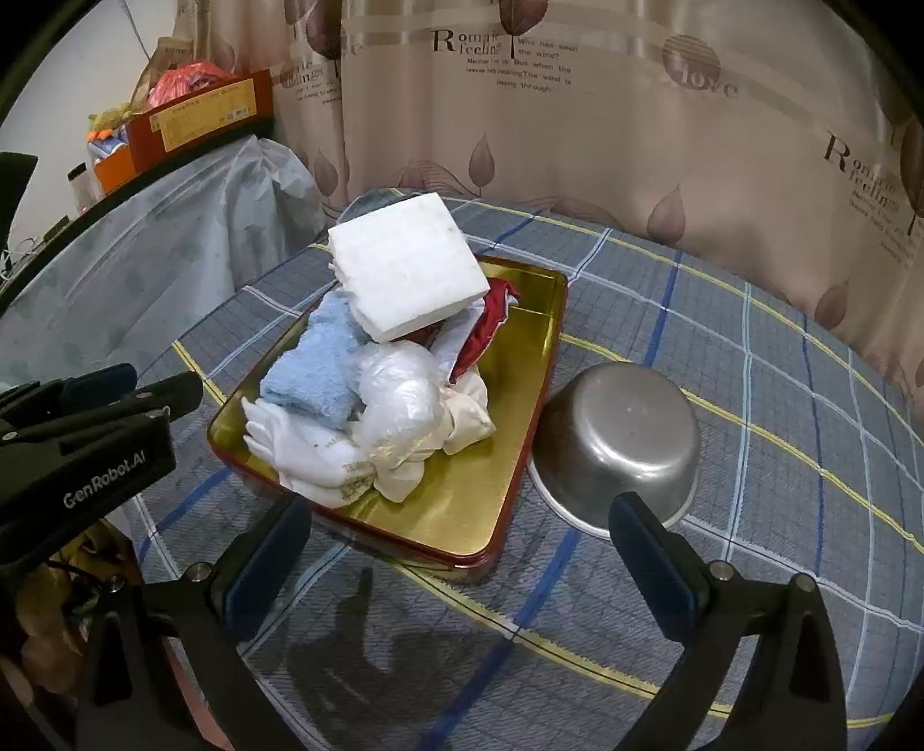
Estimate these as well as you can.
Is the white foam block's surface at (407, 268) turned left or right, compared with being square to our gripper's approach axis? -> right
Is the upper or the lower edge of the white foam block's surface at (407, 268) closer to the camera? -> lower
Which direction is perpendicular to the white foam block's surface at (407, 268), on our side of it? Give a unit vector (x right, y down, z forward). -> (0.23, -0.13, -0.96)
